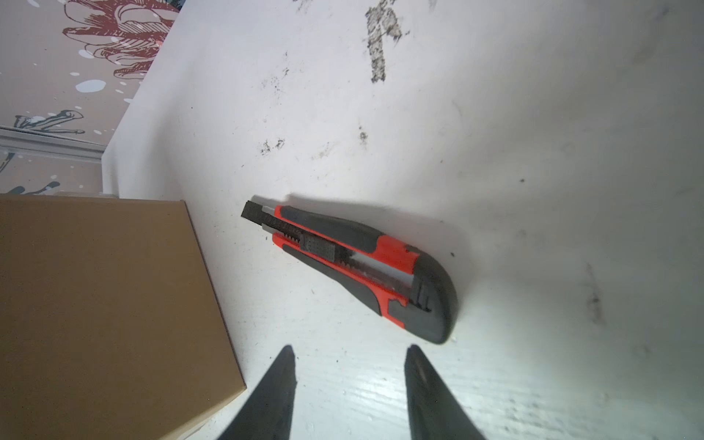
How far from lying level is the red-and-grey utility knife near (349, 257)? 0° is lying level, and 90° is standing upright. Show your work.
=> Ends: right (458, 312); left (245, 204)
Axis, left to right (right, down, forward): [0.77, 0.28, -0.57]
Up: [-0.59, 0.01, -0.81]
Result: 1 degree
